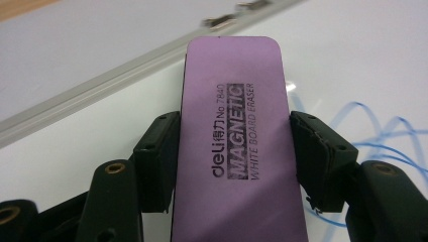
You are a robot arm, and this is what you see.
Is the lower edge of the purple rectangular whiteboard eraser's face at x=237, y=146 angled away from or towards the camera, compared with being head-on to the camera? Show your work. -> Normal (right, down, forward): x=0.00, y=-0.40, z=-0.92
Result: Towards.
